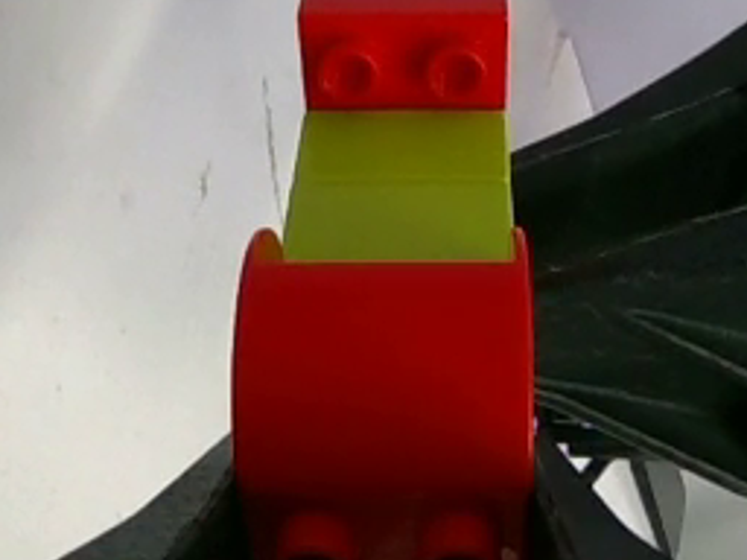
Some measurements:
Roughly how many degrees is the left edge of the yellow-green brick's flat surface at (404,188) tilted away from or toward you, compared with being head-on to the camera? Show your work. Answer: Normal (right, down, forward): [-0.06, -0.76, -0.65]
Result: 4° away
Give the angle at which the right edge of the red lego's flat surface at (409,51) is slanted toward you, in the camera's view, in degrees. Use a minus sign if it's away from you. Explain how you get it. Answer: Normal (right, down, forward): [-0.11, 0.48, -0.87]
Result: 5
